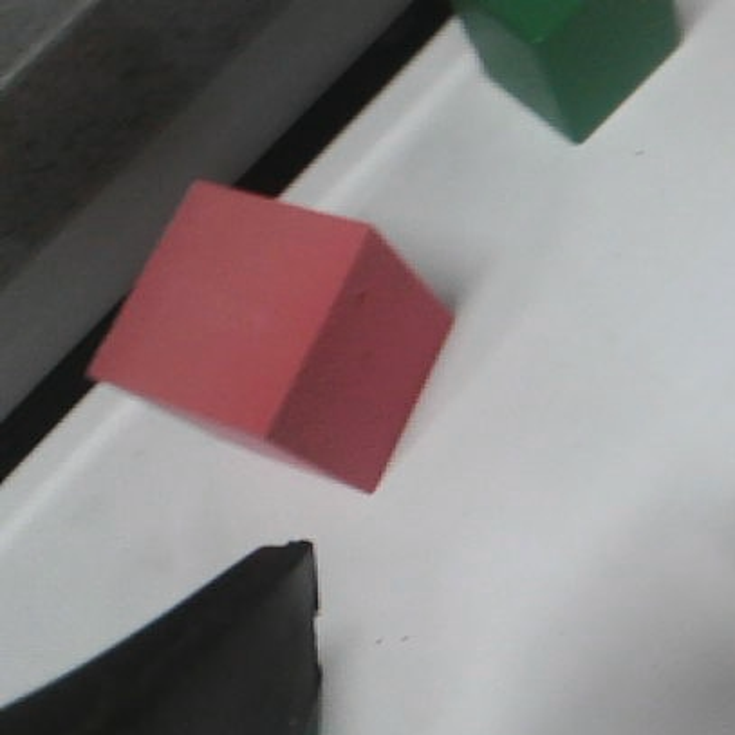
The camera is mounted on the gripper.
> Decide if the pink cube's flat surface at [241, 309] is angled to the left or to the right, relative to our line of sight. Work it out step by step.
Normal (right, down, forward): (-0.44, -0.34, -0.83)
Result: To the left.
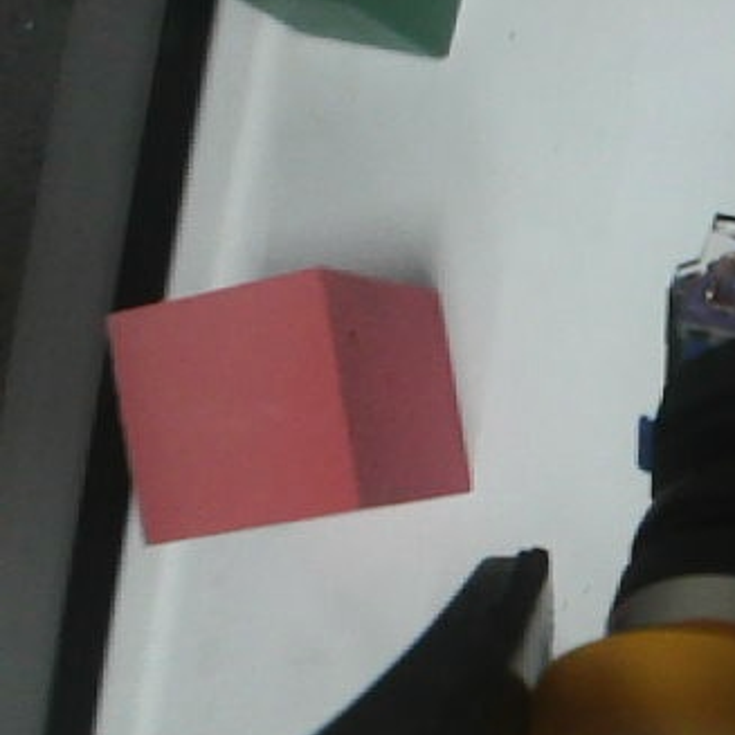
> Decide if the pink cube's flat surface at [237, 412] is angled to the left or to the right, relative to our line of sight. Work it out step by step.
Normal (right, down, forward): (-0.50, -0.02, -0.87)
Result: To the left.
